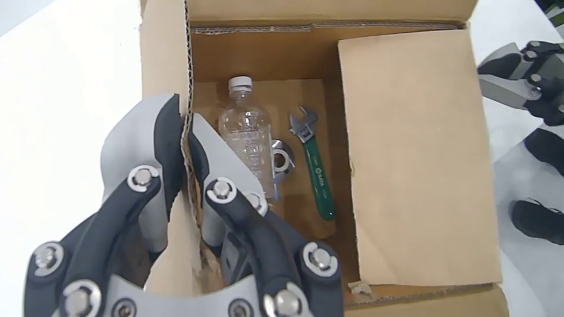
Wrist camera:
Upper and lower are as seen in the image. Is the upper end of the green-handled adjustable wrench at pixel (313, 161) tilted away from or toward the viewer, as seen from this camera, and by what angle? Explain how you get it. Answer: Ends: upper (299, 106); lower (329, 220)
Axis, lower to upper (right, down, forward): (-0.22, -0.98, -0.04)
Result: toward the viewer by 4°
